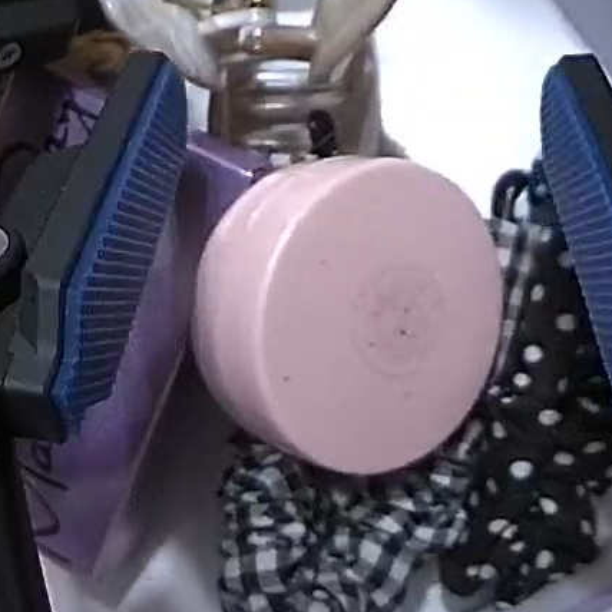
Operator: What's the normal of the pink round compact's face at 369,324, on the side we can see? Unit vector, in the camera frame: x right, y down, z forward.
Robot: x=0.51, y=0.08, z=-0.85
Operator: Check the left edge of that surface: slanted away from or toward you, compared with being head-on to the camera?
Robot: Toward
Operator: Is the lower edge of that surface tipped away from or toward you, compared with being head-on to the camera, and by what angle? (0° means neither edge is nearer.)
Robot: Away by 6°
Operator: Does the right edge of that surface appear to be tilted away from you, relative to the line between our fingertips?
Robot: Yes
